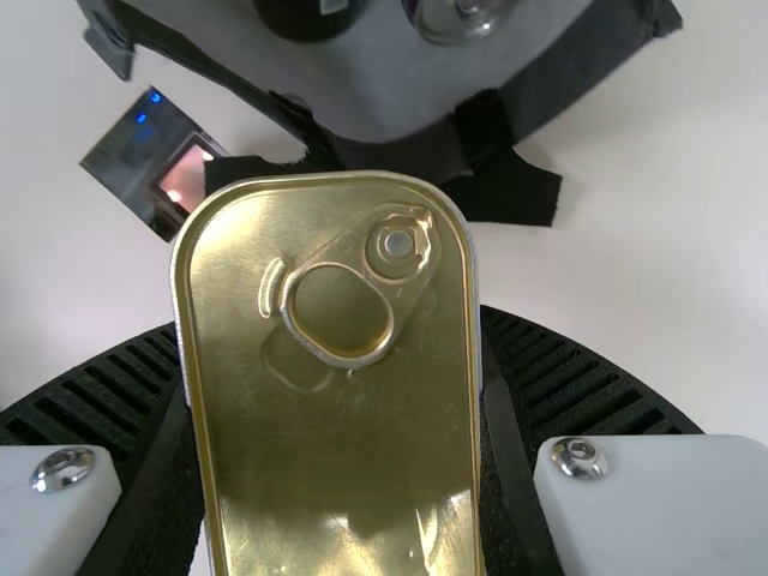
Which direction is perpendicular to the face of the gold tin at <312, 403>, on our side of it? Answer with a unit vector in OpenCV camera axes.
(0.03, 0.08, -1.00)
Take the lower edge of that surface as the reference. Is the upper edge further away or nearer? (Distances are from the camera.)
nearer
